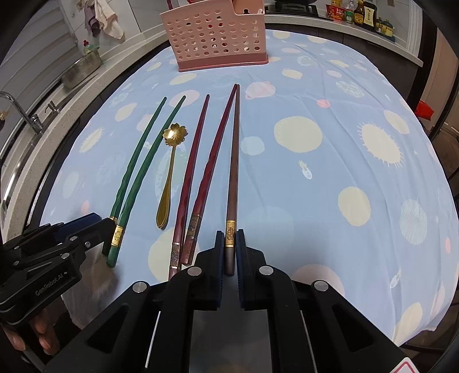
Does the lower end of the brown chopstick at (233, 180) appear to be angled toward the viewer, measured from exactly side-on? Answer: Yes
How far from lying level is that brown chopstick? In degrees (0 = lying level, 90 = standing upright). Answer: 1°
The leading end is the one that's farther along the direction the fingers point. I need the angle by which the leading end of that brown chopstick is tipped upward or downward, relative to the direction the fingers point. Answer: Up by 47°
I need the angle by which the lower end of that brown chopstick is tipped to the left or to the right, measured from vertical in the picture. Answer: Left by 3°
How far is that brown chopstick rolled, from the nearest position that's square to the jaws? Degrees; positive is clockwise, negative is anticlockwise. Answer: 4
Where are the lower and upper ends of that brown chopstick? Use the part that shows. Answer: (228, 276) and (238, 84)
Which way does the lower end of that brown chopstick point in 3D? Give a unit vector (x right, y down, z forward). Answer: (-0.06, 0.86, -0.50)
